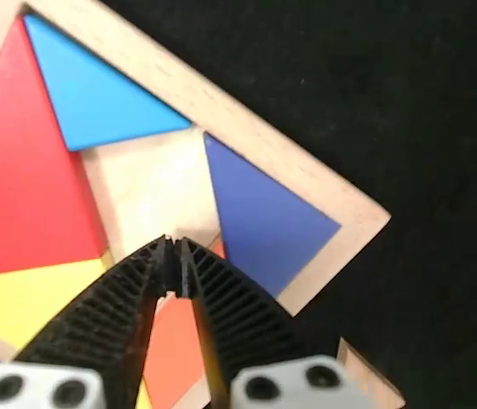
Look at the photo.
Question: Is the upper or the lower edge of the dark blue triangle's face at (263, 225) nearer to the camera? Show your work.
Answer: Normal (right, down, forward): x=0.06, y=0.38, z=-0.92
Result: The upper edge.

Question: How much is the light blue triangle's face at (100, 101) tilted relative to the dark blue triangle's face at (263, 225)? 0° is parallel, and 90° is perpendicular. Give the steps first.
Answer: Normal (right, down, forward): x=0.11, y=0.38, z=-0.92
Other normal: x=0.06, y=0.38, z=-0.92
Result: 3 degrees.

